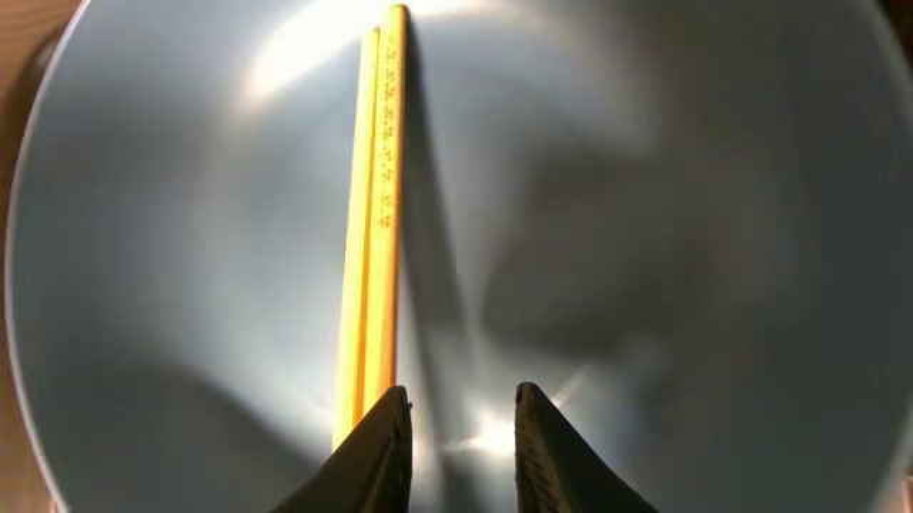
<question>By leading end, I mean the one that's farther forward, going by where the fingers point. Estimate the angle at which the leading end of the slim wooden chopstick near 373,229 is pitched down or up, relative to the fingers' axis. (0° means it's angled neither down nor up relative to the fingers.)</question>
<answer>47 deg up</answer>
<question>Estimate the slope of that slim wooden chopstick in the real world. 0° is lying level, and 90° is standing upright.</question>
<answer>16 deg</answer>
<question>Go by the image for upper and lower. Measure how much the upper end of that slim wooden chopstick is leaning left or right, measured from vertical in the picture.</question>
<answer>3 deg right</answer>
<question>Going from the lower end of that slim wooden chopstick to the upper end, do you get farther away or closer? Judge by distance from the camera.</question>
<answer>Farther away</answer>
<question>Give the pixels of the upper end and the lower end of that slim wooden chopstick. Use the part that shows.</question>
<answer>386,3 and 362,447</answer>
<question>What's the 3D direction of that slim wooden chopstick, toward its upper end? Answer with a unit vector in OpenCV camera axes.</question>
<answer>x=-0.01, y=-0.95, z=0.31</answer>
